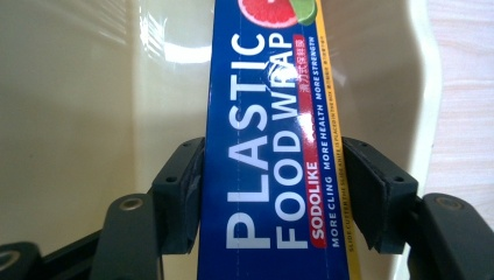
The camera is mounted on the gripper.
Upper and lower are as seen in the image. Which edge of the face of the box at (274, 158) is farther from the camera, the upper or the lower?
Upper.

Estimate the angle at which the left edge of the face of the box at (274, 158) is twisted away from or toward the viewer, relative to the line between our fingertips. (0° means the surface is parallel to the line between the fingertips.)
Toward by 1 degree.

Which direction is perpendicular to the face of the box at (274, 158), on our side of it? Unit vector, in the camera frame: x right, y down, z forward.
(0.02, -0.34, -0.94)

